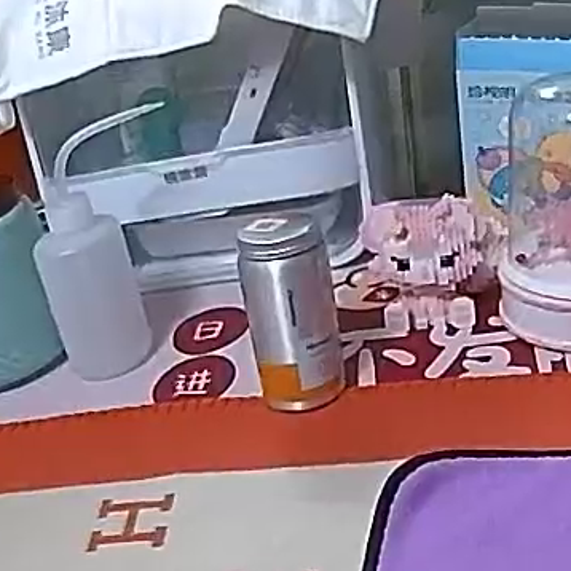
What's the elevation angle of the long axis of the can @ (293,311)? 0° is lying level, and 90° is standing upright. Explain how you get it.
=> Ends: upper (278,213); lower (308,409)
Axis, lower to upper (right, down, forward): [-0.15, -0.93, -0.34]
Up: [-0.18, -0.87, -0.45]
Result: 83 deg.
